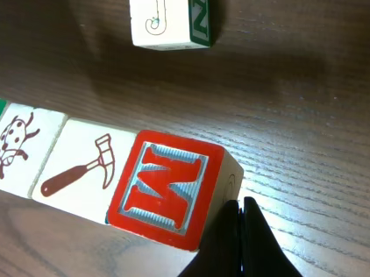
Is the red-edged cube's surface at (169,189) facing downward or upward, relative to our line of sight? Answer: upward
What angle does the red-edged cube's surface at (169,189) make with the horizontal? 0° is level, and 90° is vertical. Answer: 30 degrees
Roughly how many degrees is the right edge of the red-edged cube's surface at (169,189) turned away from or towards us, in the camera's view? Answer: towards us by 24 degrees
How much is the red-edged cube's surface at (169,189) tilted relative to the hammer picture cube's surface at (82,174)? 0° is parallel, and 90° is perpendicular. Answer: 2 degrees
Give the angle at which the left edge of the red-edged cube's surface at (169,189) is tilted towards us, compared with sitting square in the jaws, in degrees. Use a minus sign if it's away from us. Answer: -11
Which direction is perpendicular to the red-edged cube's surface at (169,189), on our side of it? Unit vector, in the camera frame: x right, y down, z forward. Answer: (-0.35, -0.31, -0.89)
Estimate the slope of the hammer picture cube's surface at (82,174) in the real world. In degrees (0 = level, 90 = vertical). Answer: 30 degrees
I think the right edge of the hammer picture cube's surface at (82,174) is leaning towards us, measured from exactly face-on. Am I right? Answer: yep
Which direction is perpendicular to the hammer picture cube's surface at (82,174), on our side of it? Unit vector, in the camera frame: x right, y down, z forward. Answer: (-0.38, -0.30, -0.88)
